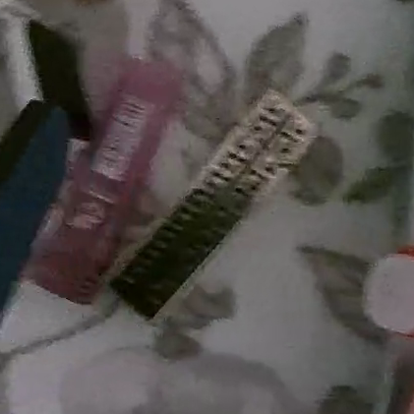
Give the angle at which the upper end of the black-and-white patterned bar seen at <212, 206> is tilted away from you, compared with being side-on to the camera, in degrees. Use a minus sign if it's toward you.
0
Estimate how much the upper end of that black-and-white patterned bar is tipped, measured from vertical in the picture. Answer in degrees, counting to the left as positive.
-39
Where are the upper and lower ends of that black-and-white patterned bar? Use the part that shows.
<294, 103> and <127, 305>
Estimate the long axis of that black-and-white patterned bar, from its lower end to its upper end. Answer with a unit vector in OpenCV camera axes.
[0.62, -0.78, 0.00]
